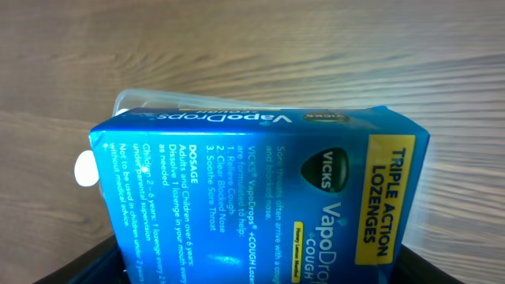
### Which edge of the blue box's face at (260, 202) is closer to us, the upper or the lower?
the upper edge

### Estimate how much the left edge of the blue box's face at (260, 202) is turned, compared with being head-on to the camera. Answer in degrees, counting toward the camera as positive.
-3

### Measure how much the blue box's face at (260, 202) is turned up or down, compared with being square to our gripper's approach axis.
up by 6 deg

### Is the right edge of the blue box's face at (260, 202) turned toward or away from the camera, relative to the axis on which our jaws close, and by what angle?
toward the camera by 4 deg

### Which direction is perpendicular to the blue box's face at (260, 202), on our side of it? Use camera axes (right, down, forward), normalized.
(-0.07, 0.32, -0.95)

